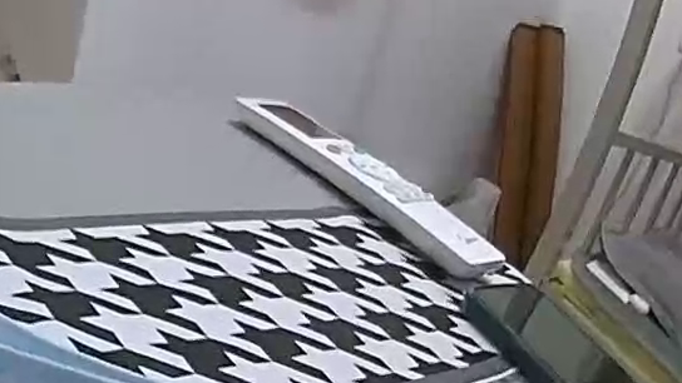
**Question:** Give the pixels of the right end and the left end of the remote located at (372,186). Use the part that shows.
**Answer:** (501,284) and (235,98)

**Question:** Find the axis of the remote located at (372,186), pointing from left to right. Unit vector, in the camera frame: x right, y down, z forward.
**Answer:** [0.72, 0.48, -0.49]

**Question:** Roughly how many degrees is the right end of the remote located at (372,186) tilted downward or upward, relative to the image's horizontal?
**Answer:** 35° downward

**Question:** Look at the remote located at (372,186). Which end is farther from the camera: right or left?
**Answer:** the left end

